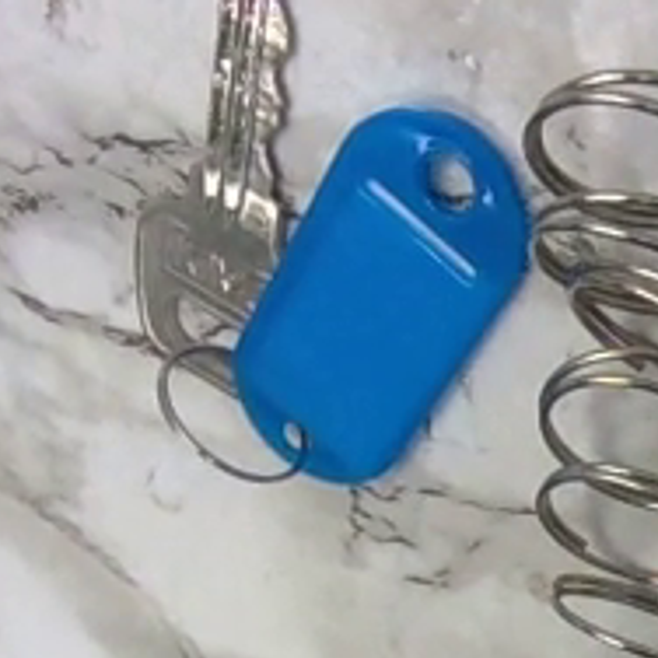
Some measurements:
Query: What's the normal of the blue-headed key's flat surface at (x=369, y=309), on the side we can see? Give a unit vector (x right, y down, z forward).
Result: x=-0.49, y=0.29, z=-0.82
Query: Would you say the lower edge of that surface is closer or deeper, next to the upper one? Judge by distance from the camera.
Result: deeper
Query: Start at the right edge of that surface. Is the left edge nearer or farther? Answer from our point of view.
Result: farther
